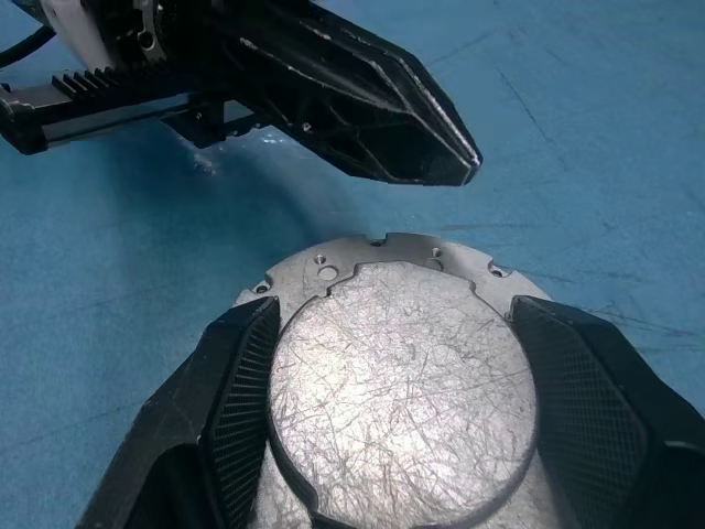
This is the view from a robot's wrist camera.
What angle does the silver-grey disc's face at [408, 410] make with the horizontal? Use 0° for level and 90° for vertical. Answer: 6 deg
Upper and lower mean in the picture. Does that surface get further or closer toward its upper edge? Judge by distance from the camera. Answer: further
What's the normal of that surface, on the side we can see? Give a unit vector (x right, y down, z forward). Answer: [0.01, -0.64, -0.77]
